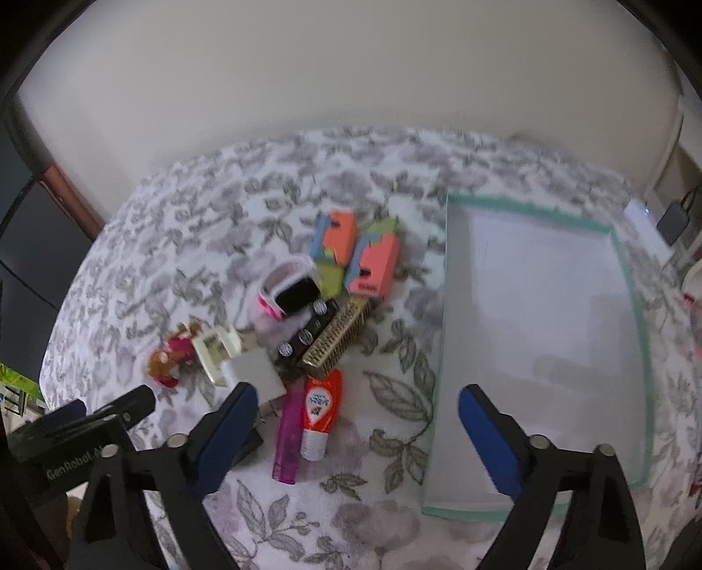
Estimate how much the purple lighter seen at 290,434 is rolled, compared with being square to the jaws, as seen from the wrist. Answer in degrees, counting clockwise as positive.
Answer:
7
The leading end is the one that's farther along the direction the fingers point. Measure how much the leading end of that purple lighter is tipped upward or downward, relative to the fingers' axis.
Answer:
Upward by 47°.
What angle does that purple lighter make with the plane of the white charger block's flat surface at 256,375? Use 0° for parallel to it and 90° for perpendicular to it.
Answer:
6°.
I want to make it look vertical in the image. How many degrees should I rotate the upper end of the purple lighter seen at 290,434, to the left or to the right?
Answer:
Turn it to the left by 8°.
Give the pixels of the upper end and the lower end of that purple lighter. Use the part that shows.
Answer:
297,386 and 284,483
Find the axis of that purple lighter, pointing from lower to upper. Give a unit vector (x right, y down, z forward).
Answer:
x=0.10, y=-0.83, z=0.54
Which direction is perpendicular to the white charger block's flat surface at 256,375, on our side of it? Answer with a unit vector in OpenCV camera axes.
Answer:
x=0.45, y=-0.36, z=-0.82
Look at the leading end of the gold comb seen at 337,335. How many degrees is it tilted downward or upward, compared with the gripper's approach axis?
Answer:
Upward by 30°.
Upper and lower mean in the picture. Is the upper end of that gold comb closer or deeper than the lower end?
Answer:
Deeper.
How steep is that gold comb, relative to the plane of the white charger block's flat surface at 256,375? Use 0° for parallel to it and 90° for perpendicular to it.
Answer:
8°.
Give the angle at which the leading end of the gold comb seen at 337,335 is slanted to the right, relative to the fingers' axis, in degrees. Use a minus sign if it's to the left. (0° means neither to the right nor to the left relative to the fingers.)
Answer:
30
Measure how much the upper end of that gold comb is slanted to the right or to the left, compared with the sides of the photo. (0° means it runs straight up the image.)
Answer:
To the right by 35°.
